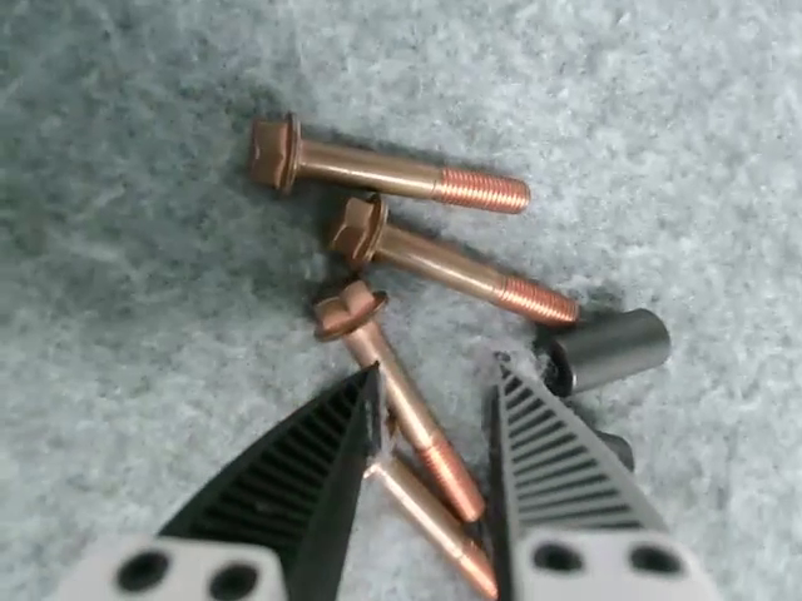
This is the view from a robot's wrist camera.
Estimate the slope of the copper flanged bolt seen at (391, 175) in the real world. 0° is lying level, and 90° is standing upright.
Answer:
5°
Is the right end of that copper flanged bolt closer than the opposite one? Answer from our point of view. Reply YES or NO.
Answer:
NO
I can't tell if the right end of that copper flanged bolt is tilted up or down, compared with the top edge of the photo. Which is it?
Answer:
down
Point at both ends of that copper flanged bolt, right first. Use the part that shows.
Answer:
(529, 199) and (249, 149)
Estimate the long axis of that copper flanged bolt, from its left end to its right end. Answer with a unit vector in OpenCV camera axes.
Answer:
(0.91, 0.07, 0.40)
